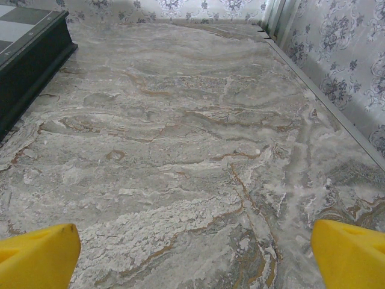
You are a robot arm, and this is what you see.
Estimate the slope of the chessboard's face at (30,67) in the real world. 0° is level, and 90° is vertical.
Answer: 90°
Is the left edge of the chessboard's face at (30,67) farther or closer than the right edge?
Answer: closer
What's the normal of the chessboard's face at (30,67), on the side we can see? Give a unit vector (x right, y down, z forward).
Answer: (0.99, 0.11, 0.04)
